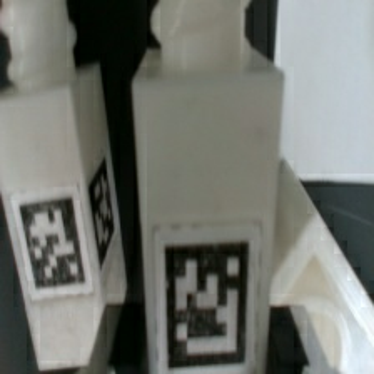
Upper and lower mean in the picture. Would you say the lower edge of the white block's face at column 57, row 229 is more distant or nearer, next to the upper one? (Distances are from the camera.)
More distant

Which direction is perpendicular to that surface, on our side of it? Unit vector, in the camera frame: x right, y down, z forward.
(-0.02, 0.36, -0.93)

